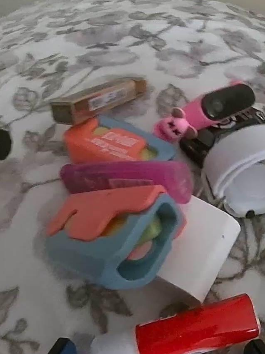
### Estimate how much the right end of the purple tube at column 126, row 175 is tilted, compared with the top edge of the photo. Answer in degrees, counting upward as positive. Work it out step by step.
Ends: right column 193, row 176; left column 59, row 179
Result: 1

